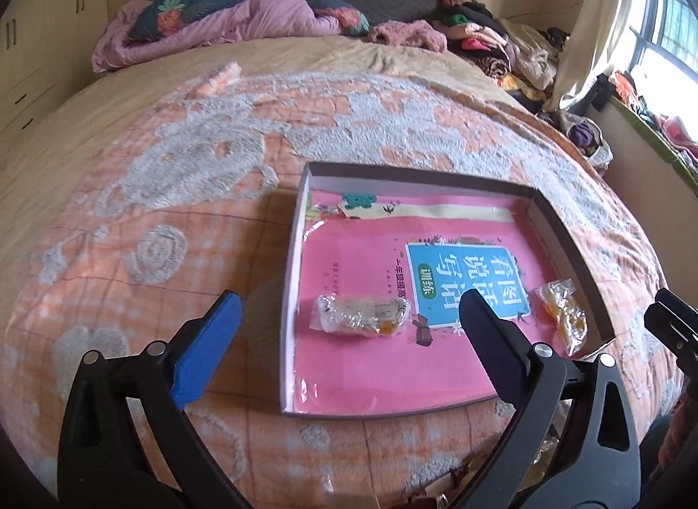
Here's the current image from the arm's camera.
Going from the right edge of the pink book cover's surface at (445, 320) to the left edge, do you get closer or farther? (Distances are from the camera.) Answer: closer
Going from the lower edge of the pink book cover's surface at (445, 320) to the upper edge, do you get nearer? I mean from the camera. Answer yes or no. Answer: no
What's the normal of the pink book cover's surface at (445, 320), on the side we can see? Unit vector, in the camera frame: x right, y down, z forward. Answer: [0.11, -0.59, -0.80]
